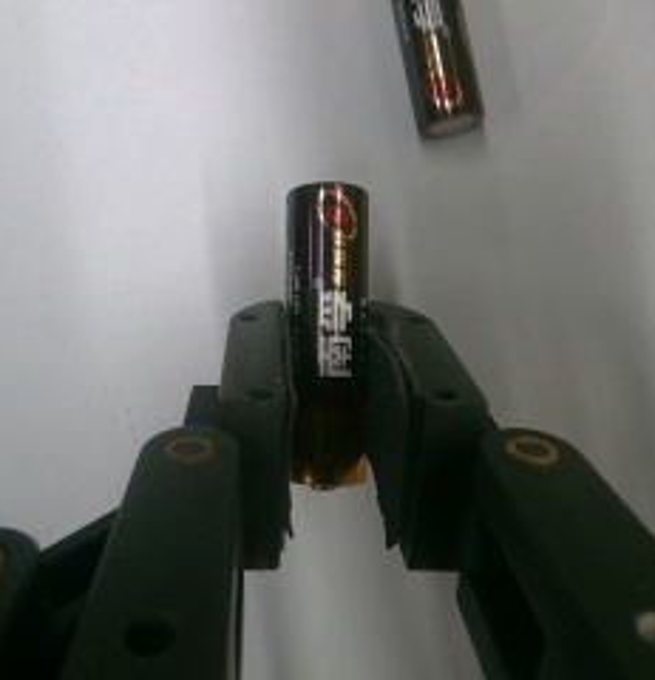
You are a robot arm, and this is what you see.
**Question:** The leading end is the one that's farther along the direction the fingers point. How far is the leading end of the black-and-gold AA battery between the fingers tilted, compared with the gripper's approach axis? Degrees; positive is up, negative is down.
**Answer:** 69

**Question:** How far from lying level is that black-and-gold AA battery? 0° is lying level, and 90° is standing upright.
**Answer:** 0°

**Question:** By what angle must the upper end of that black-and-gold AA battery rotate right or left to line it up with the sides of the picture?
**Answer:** turn it left by 1°

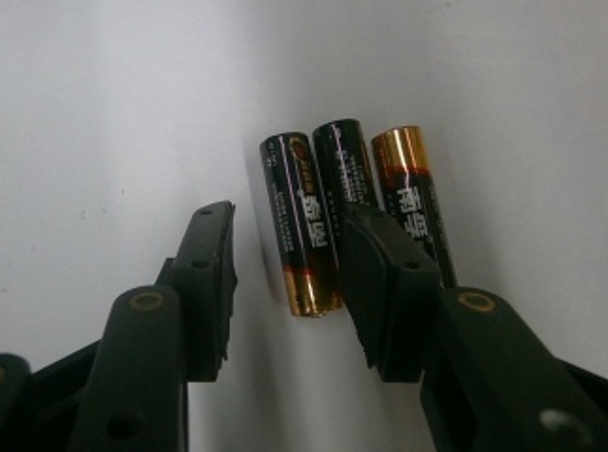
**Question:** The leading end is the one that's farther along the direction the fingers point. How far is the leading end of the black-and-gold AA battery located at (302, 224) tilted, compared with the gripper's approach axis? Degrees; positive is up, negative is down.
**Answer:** 66

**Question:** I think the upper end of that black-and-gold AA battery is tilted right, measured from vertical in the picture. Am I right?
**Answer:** no

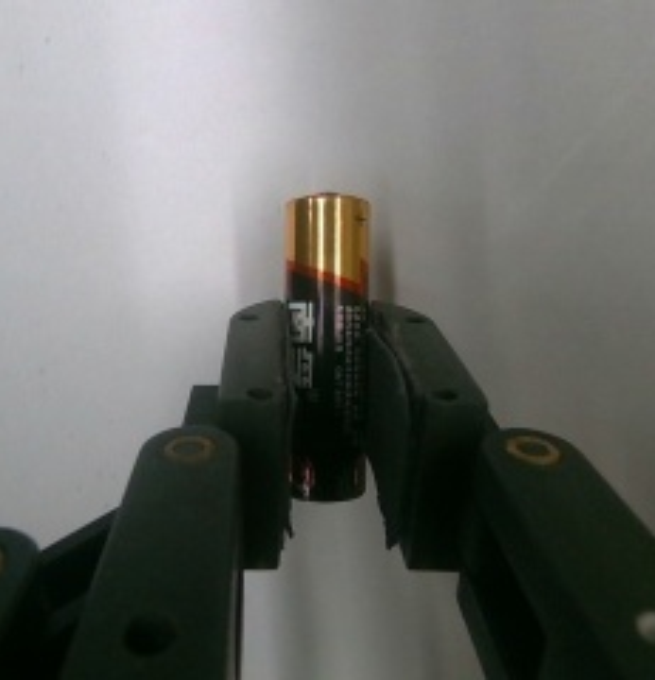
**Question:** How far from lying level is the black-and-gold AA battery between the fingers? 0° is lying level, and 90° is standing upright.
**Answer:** 6°

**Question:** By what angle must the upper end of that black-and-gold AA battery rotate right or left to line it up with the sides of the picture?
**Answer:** turn it left by 1°

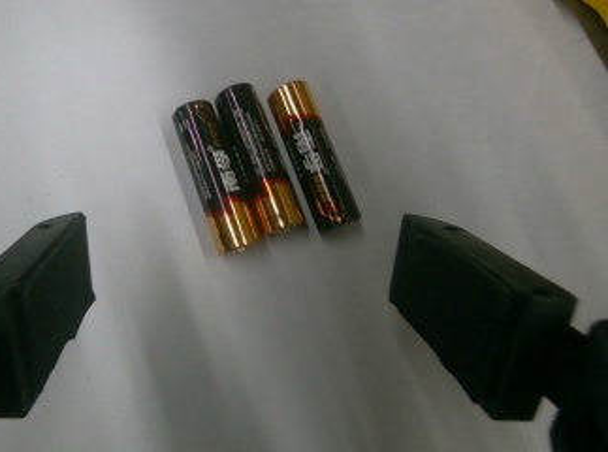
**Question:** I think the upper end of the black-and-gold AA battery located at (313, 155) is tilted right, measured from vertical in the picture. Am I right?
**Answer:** no

